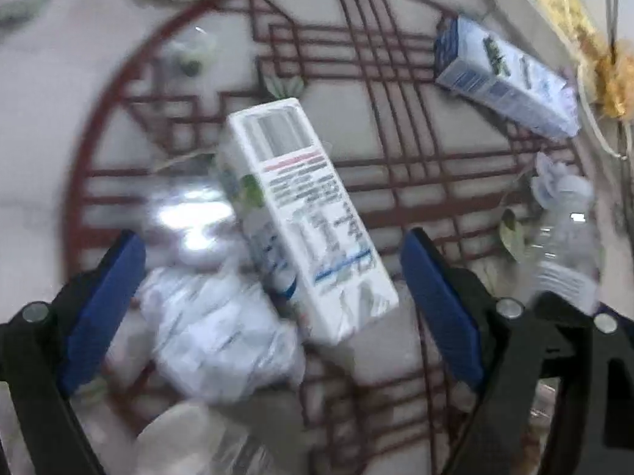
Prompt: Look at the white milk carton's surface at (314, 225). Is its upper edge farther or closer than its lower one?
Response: farther

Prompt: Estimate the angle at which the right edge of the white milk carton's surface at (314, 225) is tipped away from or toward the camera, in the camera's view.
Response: 22 degrees away from the camera

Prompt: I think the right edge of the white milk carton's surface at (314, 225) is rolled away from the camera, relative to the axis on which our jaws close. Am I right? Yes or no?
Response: yes

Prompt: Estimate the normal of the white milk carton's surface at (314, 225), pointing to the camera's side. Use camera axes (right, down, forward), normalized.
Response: [0.37, -0.22, -0.90]

